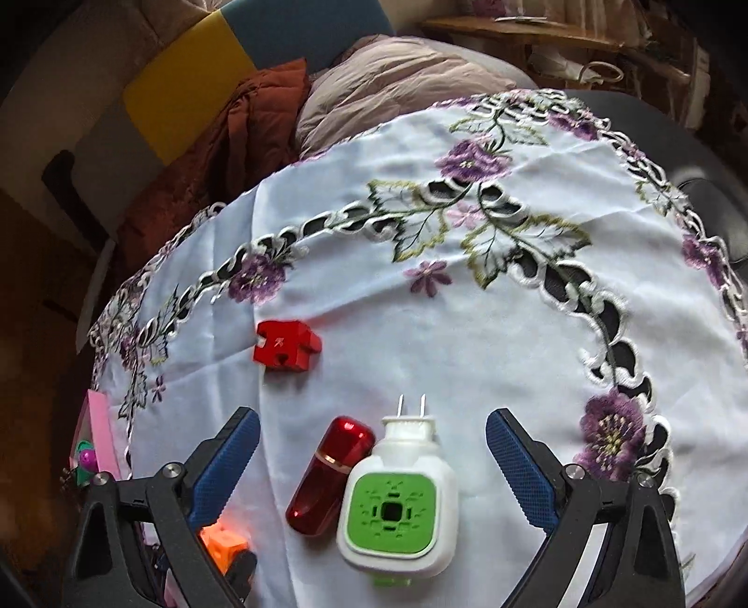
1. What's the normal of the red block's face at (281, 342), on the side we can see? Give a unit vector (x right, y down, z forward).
[-0.28, -0.43, -0.86]
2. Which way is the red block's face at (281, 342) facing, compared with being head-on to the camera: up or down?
Up
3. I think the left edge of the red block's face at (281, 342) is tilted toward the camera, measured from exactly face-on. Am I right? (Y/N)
N
